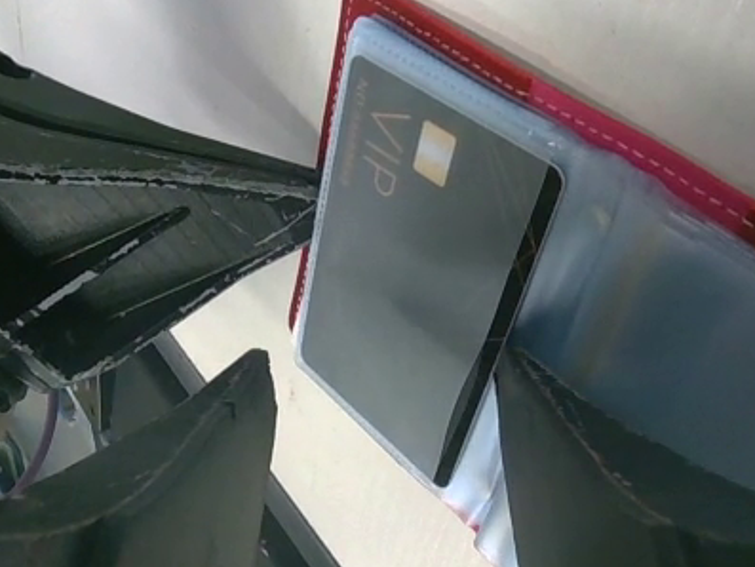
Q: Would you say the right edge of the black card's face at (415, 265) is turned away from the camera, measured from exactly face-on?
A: No
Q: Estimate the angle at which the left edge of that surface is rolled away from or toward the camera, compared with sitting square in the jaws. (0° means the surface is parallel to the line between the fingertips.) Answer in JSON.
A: {"direction": "away", "degrees": 46}
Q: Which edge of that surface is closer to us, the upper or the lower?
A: The upper edge
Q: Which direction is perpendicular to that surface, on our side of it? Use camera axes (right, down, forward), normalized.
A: (-0.73, 0.29, -0.62)
